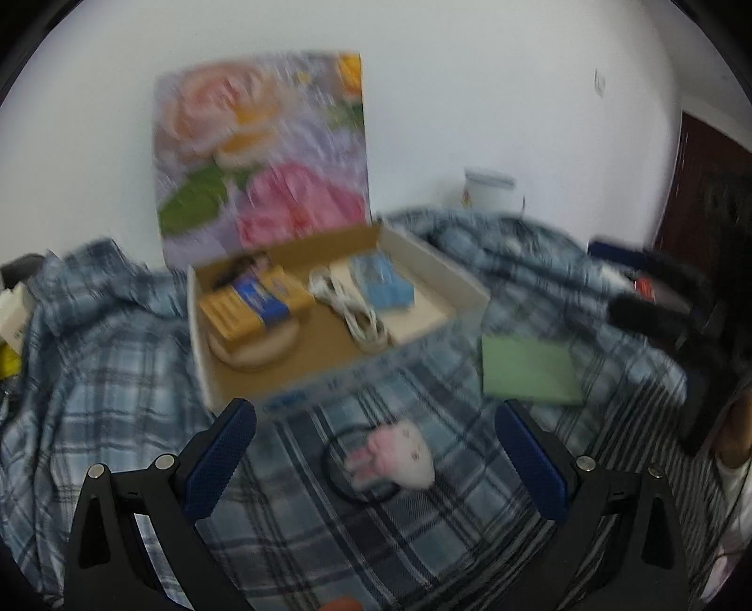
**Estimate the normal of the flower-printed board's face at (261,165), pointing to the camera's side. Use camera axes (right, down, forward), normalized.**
x=0.39, y=0.31, z=-0.87

